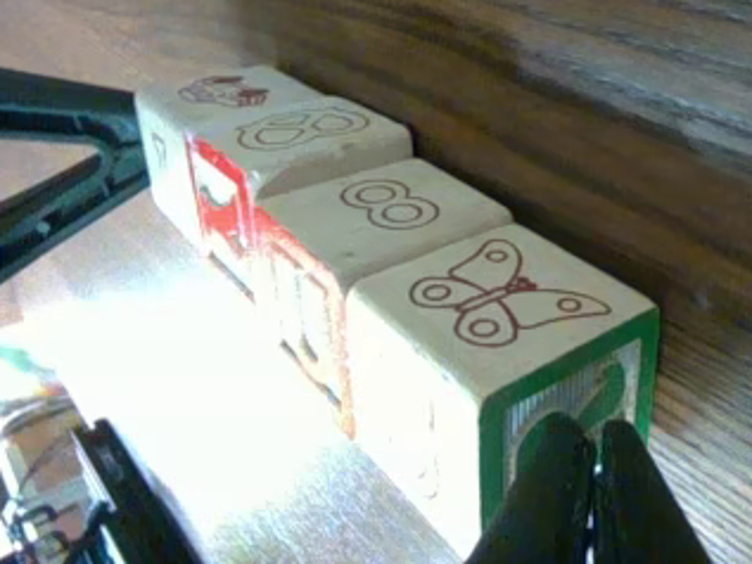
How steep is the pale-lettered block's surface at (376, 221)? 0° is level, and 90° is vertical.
90°.

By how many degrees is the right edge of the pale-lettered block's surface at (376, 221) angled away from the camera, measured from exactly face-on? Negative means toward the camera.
-6

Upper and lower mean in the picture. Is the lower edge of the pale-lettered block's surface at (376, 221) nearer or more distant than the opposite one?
Nearer.

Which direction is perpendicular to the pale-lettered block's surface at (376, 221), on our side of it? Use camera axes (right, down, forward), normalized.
(-0.06, -0.85, -0.53)

